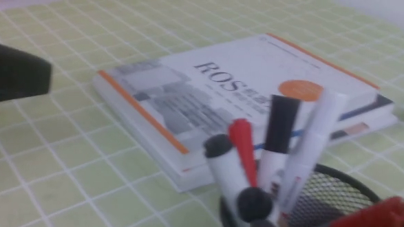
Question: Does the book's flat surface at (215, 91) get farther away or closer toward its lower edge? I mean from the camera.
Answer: Closer.

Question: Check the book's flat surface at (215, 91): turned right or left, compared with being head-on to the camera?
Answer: Right.

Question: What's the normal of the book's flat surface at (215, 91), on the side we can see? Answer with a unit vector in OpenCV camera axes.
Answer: (0.07, -0.85, -0.52)

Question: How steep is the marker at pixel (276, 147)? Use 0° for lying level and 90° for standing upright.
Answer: 67 degrees.

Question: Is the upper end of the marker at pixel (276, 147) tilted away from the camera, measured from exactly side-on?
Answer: Nope.

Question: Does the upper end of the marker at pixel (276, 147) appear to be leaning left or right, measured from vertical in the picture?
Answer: Right.

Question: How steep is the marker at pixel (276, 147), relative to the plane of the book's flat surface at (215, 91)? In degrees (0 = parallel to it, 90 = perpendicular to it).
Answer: 66 degrees.

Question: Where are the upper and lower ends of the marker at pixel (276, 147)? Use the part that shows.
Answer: (286, 96) and (266, 196)

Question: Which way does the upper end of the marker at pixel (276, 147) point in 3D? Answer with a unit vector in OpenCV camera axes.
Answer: (0.14, -0.98, -0.13)

